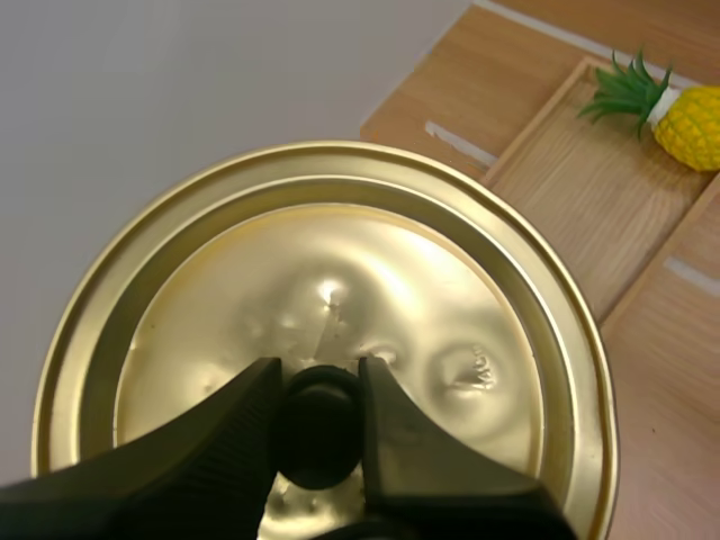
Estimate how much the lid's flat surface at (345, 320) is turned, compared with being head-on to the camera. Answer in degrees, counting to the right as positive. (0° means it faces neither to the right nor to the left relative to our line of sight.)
-5
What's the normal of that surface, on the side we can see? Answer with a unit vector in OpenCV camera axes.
(-0.05, -0.12, -0.99)
